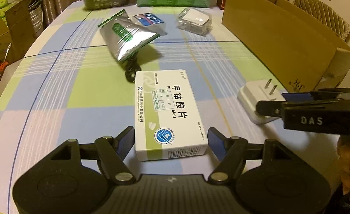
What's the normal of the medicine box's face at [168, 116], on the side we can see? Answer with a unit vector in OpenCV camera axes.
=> (0.08, -0.61, -0.79)
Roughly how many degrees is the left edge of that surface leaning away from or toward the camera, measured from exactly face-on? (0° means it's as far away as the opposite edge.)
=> 4° toward
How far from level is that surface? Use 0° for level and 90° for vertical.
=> 1°
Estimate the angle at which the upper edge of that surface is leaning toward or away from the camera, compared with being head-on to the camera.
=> 34° away
